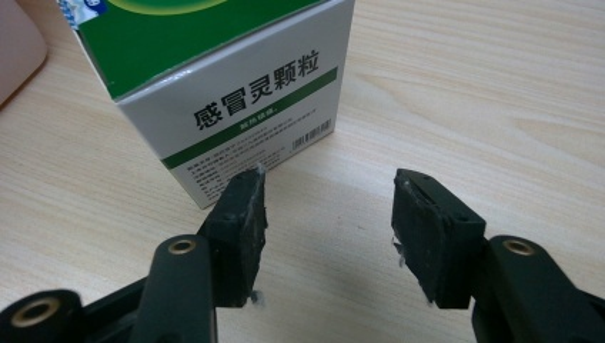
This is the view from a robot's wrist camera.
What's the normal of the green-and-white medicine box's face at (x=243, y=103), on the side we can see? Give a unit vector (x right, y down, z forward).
x=0.58, y=0.73, z=-0.37
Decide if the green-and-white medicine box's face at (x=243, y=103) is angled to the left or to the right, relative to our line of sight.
To the right.
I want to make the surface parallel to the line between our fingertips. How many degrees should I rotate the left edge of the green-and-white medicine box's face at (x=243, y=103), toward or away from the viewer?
Turn it 35° away from the viewer.
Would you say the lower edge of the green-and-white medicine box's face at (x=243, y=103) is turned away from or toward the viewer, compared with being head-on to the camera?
Away from the viewer.
